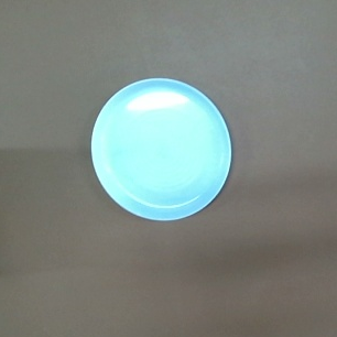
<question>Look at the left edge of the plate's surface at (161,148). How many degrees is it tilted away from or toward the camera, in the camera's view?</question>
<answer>11 degrees away from the camera</answer>
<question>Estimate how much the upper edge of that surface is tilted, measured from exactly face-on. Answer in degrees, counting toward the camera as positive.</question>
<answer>5</answer>
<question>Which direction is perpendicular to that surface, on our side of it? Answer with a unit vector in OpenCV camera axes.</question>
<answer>x=-0.18, y=0.13, z=-0.97</answer>
